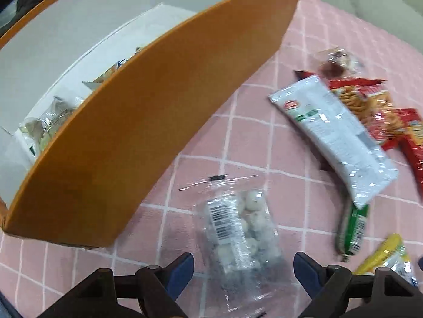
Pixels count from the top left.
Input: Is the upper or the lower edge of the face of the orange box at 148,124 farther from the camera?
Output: lower
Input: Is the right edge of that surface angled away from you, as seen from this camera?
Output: yes
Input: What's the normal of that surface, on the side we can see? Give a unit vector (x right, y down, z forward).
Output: [0.82, 0.53, -0.22]
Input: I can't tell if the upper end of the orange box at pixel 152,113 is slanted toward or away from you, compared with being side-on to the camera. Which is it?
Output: away
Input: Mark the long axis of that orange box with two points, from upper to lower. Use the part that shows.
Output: 298,0 and 49,267
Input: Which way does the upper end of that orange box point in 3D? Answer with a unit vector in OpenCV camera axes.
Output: [0.57, -0.75, 0.32]
